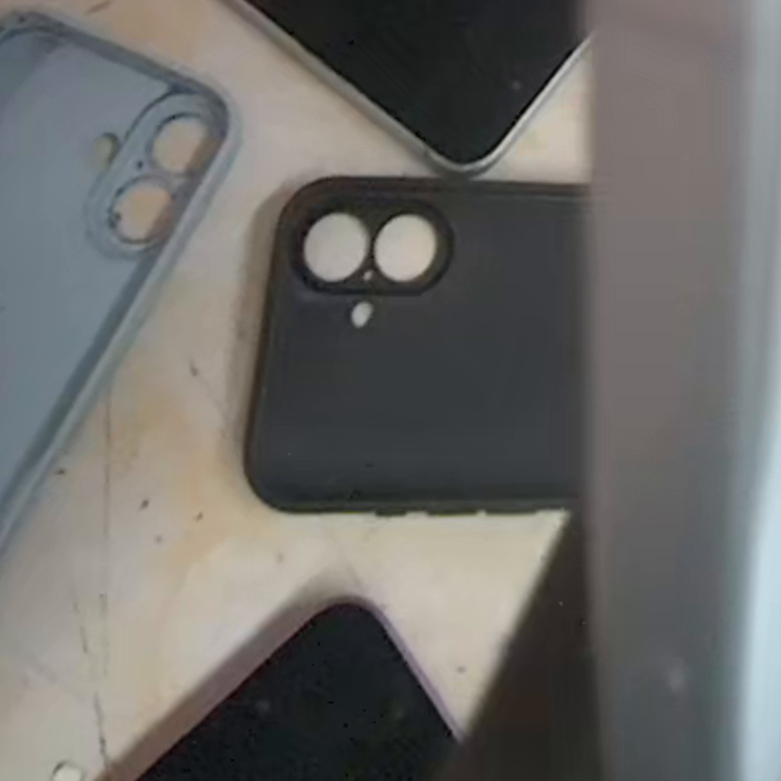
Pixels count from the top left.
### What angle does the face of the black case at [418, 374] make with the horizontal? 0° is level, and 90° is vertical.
1 degree

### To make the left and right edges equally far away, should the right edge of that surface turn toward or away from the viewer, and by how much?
turn it away from the viewer by 1 degree

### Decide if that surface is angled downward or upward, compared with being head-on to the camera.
upward

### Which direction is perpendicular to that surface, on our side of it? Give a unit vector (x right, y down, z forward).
[-0.03, -0.18, -0.98]

